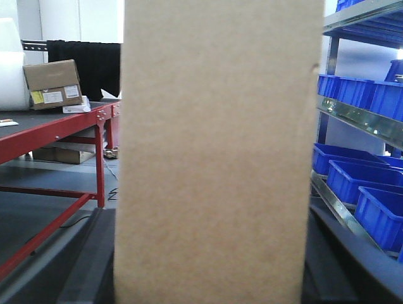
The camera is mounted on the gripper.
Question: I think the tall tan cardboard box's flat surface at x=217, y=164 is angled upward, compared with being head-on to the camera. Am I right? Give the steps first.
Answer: Normal (right, down, forward): x=0.01, y=0.13, z=-0.99
Result: No

